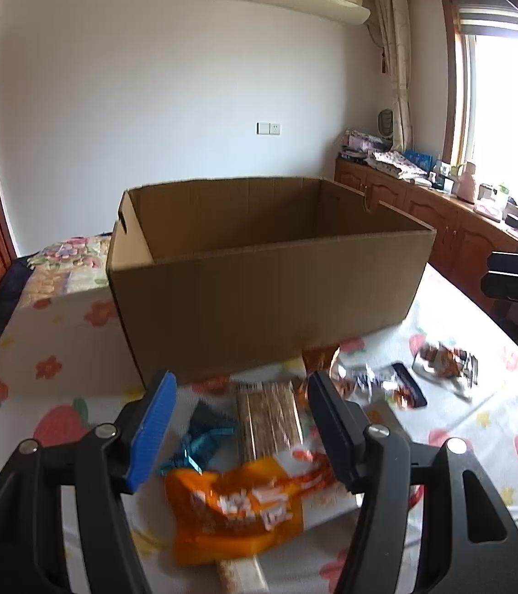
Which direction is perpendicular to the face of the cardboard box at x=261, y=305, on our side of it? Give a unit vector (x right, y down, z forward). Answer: x=0.38, y=0.57, z=-0.73
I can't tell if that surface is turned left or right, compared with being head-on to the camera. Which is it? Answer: Right.
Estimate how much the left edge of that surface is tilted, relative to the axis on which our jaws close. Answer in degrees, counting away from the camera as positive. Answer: -19
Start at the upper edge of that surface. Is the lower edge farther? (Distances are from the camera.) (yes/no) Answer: Yes.
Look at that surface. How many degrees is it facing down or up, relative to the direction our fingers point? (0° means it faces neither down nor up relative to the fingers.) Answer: Down by 23°.
